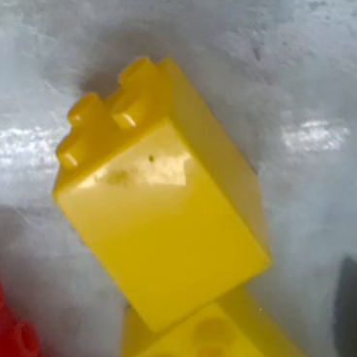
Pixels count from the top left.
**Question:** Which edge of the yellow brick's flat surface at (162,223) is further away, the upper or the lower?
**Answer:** The lower edge

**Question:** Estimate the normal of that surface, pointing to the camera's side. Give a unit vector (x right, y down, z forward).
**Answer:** (-0.02, 0.57, -0.82)

